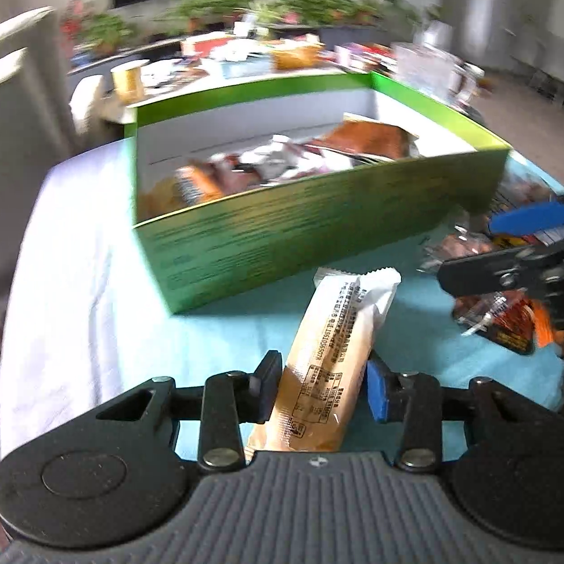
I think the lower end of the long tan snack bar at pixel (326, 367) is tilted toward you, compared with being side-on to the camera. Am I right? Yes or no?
yes
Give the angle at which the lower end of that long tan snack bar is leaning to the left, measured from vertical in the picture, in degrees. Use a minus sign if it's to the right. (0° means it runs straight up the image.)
21
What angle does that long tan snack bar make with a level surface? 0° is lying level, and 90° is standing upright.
9 degrees
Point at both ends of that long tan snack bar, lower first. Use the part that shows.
(282, 474) and (367, 257)
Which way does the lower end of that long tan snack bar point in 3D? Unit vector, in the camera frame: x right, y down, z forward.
(-0.40, 0.79, -0.47)
